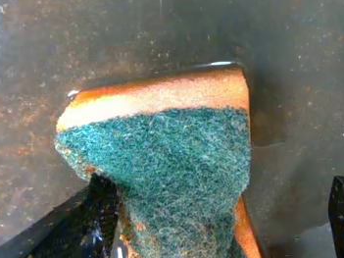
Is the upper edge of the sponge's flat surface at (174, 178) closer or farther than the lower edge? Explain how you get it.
Normal (right, down, forward): [-0.09, 0.48, -0.87]
Result: Closer
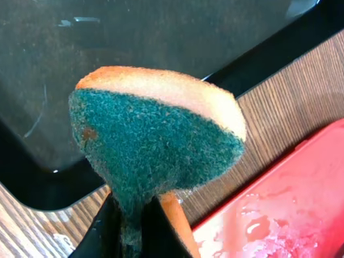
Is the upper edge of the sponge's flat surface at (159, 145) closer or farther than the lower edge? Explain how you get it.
Normal (right, down, forward): [0.10, 0.21, -0.97]
Result: Closer
